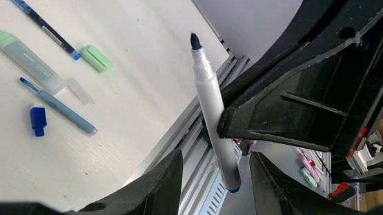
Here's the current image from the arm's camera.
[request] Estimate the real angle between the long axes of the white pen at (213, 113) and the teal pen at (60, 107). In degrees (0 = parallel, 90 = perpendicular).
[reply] 29°
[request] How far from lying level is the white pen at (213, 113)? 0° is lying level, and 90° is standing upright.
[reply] 26°
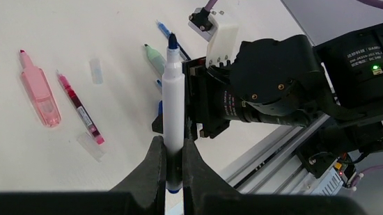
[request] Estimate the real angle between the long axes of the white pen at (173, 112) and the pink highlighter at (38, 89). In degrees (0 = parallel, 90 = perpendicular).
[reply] 51°
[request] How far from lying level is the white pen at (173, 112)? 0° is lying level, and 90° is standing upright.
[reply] 51°
